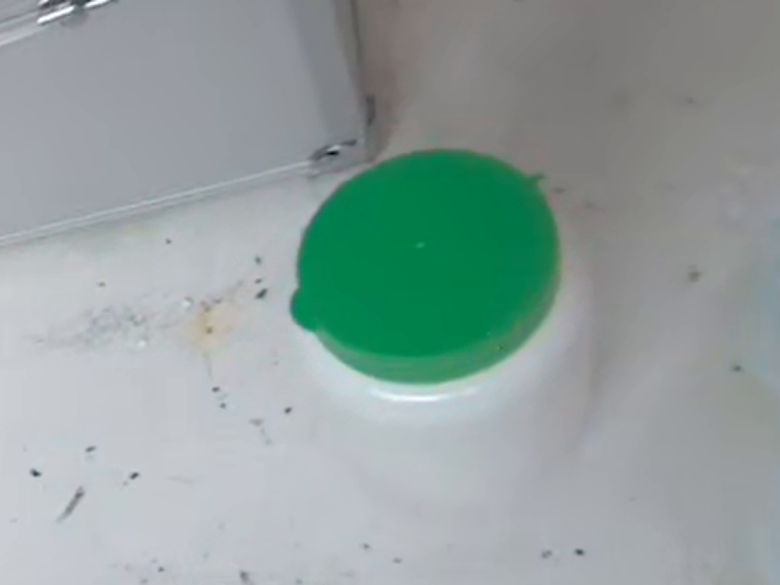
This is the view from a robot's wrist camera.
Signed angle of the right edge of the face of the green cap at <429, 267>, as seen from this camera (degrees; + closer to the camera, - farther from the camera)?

2

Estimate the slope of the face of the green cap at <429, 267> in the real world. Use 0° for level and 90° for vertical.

5°

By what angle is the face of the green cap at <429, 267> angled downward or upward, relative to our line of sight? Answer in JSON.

{"direction": "up", "degrees": 15}

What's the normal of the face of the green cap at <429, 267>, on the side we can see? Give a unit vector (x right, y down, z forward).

x=-0.06, y=-0.24, z=-0.97

